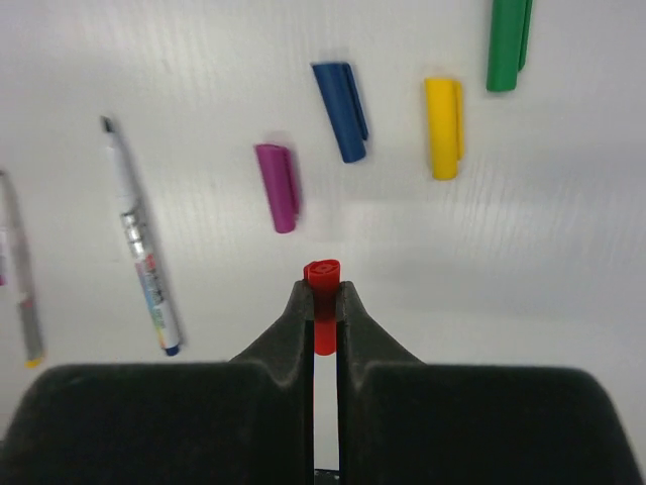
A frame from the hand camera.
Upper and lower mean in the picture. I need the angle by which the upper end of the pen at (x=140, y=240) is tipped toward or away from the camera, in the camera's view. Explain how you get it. Ends: upper (x=107, y=116); lower (x=172, y=355)
Axis, lower to upper (right, down, forward): x=-0.05, y=-0.91, z=-0.42
Result: 23° toward the camera.
